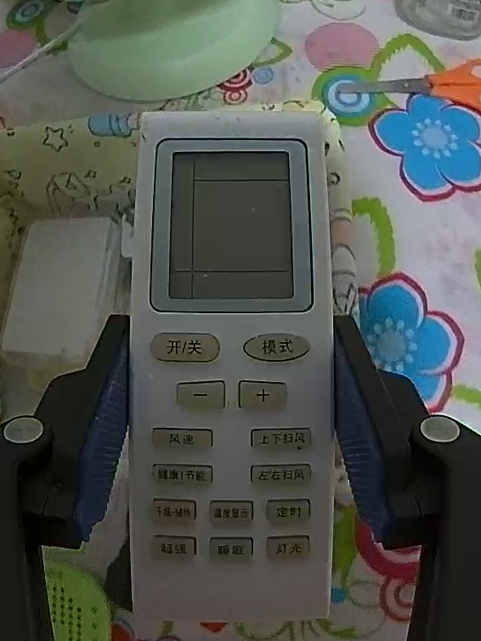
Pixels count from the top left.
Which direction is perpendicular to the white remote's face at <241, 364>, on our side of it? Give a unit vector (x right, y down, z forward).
x=0.00, y=-0.08, z=-1.00
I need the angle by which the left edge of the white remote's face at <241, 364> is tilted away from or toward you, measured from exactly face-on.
0°
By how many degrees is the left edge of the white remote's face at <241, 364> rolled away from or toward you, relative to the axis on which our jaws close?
1° away from me
